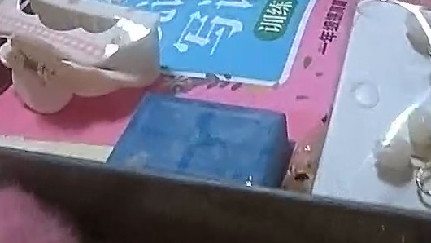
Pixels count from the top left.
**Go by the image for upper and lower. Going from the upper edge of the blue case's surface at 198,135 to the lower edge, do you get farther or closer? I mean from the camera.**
closer

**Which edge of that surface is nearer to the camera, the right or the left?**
the right edge

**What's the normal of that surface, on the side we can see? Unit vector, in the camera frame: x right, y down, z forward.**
x=-0.14, y=-0.68, z=-0.72

